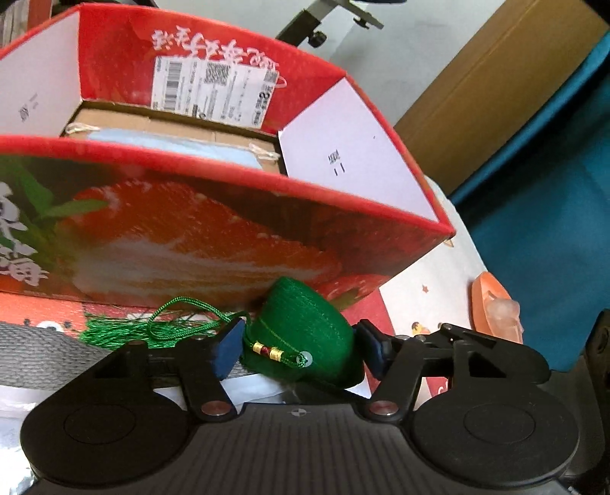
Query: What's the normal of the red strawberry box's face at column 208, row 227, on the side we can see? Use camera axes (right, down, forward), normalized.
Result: x=0.21, y=0.83, z=-0.52
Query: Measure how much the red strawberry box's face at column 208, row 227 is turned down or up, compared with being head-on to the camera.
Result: Down by 52 degrees.
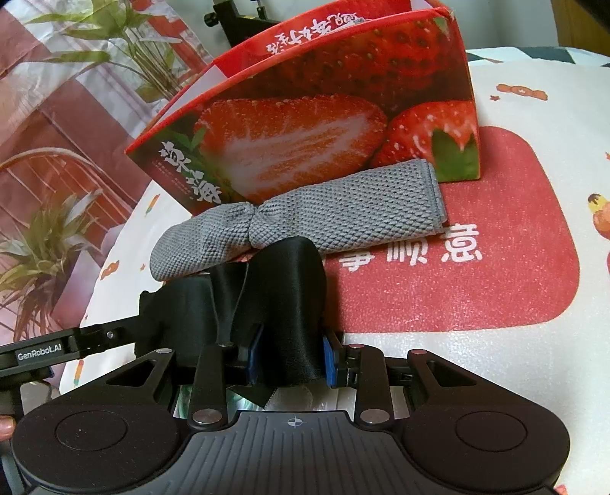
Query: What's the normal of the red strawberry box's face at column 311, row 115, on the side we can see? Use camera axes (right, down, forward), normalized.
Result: x=-0.23, y=0.84, z=-0.50
